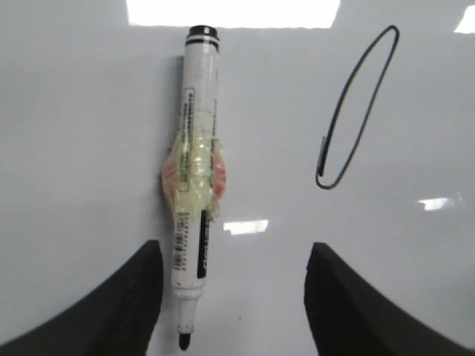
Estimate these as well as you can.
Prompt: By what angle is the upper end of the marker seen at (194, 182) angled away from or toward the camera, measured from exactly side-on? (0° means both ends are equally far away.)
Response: away by 2 deg

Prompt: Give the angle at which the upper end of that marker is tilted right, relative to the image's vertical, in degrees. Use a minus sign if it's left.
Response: 3

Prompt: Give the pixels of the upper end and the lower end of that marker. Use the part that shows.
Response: (202, 25) and (184, 349)

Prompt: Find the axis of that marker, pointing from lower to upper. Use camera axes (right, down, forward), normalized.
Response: x=0.05, y=-1.00, z=0.04

